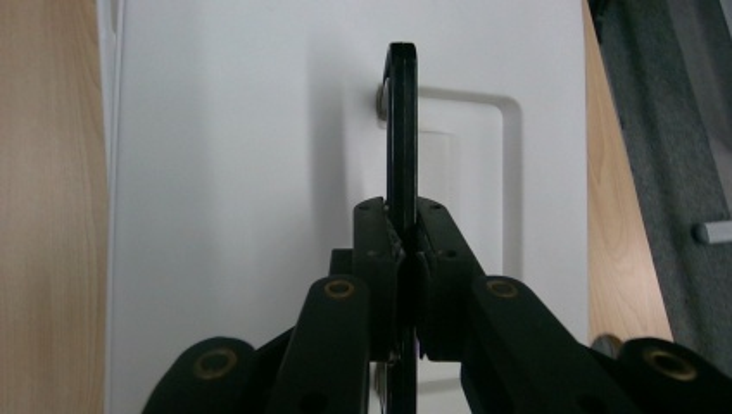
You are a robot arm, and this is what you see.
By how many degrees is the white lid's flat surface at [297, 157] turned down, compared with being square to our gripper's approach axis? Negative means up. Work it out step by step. Normal (right, down, forward): [0.27, -0.02, -0.96]
Fingers: [-0.01, -0.31, 0.95]
Result: -19
